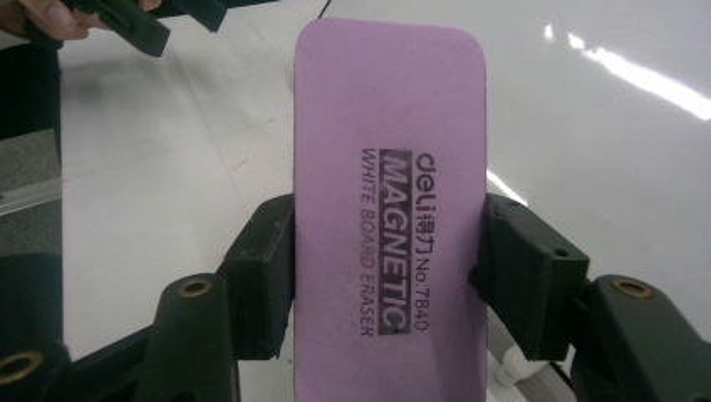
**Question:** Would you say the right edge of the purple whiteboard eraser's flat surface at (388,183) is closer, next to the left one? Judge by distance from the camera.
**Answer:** Nope

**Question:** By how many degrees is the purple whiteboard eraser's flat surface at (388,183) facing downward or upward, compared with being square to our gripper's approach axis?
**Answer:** 16° up

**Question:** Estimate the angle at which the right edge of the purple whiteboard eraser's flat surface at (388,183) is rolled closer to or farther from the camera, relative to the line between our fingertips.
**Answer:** 4° farther

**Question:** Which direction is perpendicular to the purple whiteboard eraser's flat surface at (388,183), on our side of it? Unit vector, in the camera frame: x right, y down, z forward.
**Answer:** [0.08, 0.03, -1.00]

